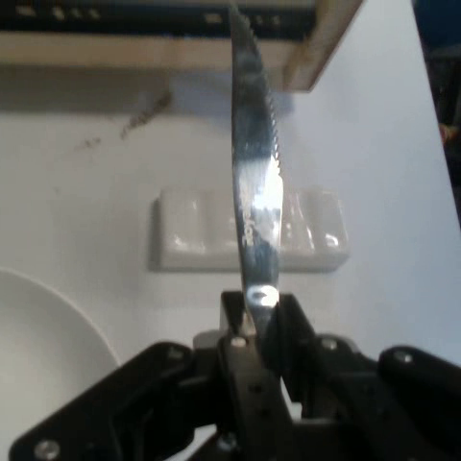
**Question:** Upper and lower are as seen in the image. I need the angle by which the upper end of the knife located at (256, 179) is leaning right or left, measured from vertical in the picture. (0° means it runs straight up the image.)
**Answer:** 3 degrees left

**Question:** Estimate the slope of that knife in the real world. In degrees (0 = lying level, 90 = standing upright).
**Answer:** 9 degrees

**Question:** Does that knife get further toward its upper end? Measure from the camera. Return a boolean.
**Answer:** true

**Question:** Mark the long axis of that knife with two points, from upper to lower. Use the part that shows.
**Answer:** (247, 4) and (265, 345)

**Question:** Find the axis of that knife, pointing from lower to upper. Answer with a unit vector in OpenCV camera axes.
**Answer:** [-0.04, -0.98, 0.20]

